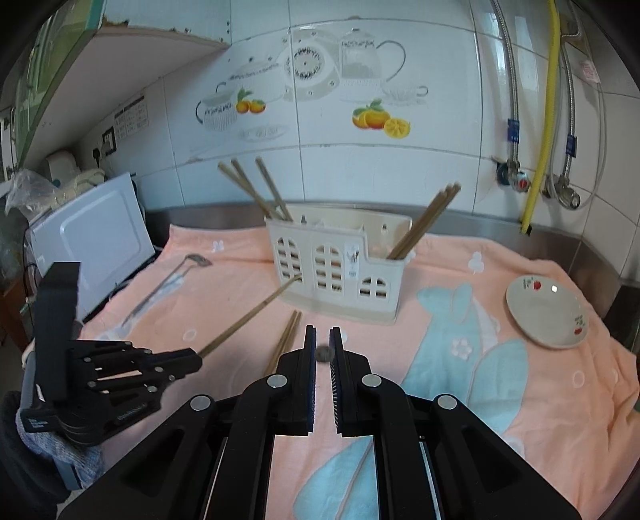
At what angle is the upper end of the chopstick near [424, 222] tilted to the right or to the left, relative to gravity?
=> 25° right
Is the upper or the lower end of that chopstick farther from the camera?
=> Lower
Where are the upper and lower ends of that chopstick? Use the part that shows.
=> [457, 182] and [390, 261]
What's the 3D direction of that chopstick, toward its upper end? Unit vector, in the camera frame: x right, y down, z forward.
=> x=0.16, y=-0.45, z=-0.88
